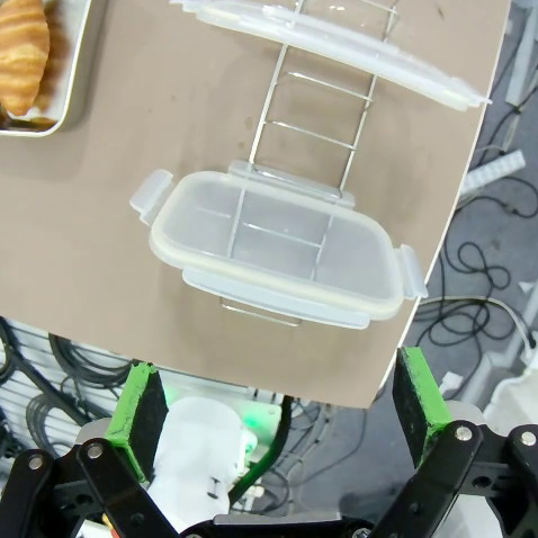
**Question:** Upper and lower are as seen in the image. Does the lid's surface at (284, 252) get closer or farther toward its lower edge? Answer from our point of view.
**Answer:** Closer

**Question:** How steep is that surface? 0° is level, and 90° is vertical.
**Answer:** 76°

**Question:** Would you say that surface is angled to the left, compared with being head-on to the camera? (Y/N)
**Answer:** N

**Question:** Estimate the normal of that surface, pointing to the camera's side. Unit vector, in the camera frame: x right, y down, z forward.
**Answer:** (0.26, -0.80, -0.54)

